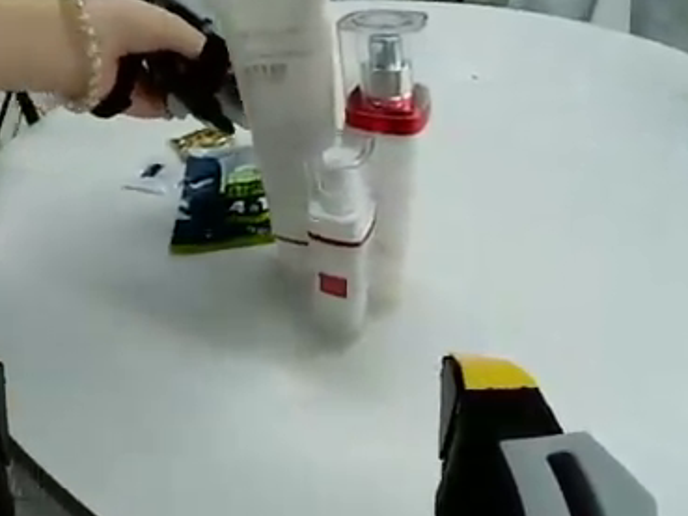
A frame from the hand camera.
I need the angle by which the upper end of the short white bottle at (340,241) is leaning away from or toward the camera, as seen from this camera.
41° toward
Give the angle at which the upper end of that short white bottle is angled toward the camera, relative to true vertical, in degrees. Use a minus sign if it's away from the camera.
-6
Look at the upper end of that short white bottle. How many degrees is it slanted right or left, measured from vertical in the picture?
1° right
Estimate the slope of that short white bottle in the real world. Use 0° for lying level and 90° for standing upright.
84°
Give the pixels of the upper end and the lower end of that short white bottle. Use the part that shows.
(339,146) and (336,336)
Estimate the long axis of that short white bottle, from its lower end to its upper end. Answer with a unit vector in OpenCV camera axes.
x=0.01, y=-0.75, z=-0.66
